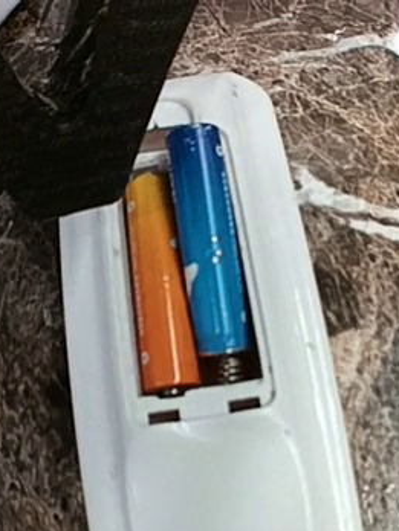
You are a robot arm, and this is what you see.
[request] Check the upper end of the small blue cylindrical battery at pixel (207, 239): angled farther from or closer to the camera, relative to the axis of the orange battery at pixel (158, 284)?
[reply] Closer
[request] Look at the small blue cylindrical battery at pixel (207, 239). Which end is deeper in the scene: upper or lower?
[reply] Upper
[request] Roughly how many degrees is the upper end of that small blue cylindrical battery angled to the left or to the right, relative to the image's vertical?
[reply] Left by 7 degrees
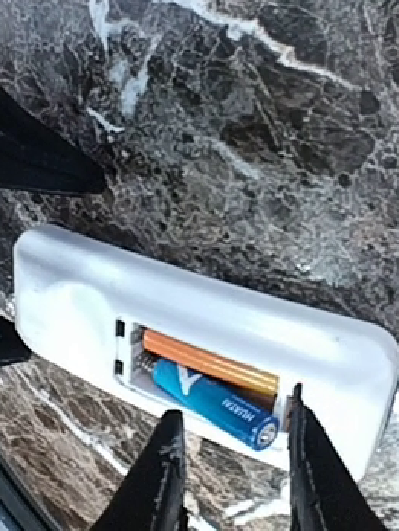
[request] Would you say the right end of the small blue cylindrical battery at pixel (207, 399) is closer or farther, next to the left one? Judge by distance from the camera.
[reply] Closer
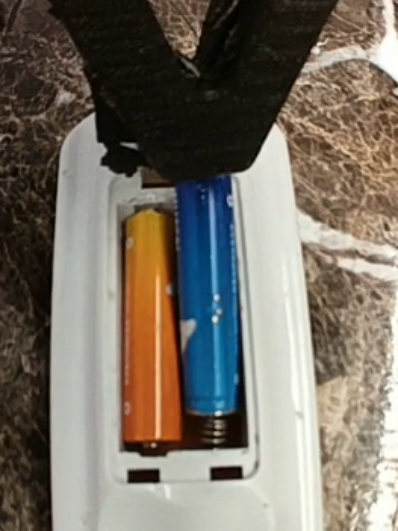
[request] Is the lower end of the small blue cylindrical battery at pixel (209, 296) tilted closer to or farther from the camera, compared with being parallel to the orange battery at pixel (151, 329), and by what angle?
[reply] Farther by 7 degrees
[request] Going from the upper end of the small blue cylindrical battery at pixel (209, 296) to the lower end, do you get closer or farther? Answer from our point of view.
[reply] Closer
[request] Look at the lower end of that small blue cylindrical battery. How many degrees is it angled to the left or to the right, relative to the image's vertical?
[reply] Right by 2 degrees
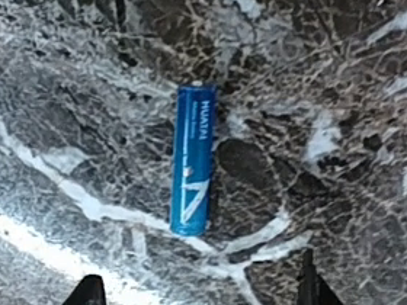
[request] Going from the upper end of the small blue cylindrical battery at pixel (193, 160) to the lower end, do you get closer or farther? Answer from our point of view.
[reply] Farther
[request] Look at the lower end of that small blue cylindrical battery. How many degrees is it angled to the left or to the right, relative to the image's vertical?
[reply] Left by 4 degrees
